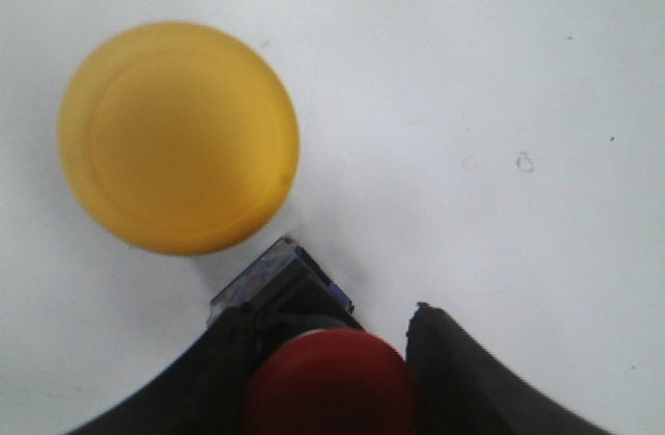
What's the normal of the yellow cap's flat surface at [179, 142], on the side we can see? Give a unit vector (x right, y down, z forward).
(0.31, 0.19, -0.93)

